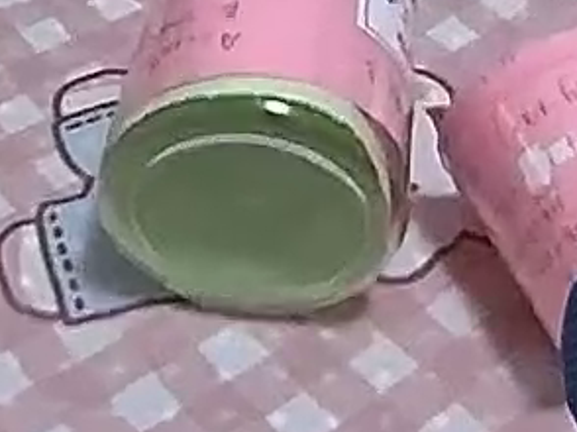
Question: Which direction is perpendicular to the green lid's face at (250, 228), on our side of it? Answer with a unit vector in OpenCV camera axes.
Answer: [-0.10, 0.74, -0.67]

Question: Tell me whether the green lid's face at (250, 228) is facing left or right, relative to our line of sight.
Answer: Left

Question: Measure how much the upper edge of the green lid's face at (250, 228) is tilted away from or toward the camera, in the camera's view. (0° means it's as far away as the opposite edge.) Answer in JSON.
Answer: {"direction": "toward", "degrees": 49}

